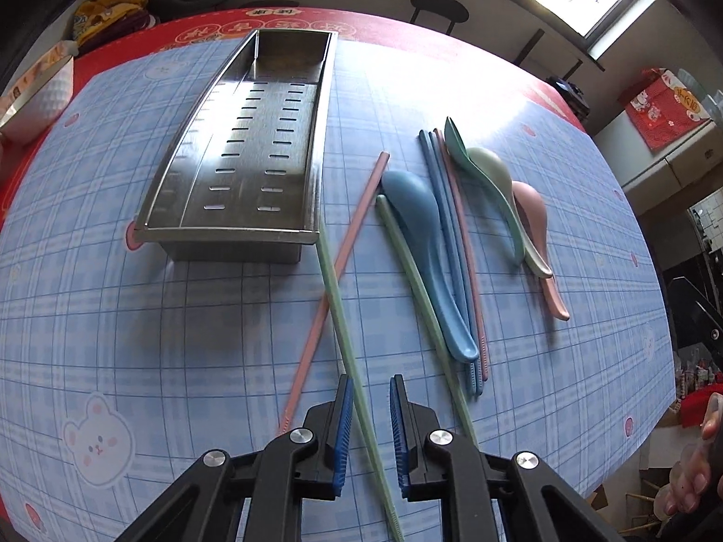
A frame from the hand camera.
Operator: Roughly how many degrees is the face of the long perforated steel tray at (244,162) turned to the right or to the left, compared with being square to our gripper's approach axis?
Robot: right by 17°
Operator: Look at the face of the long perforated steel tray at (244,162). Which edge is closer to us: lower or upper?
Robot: lower
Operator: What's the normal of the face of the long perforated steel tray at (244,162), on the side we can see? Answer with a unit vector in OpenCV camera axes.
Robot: [0.24, -0.38, -0.89]
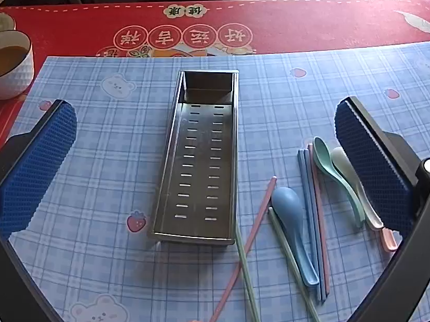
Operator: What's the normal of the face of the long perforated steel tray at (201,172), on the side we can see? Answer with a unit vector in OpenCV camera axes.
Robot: [-0.01, -0.51, -0.86]
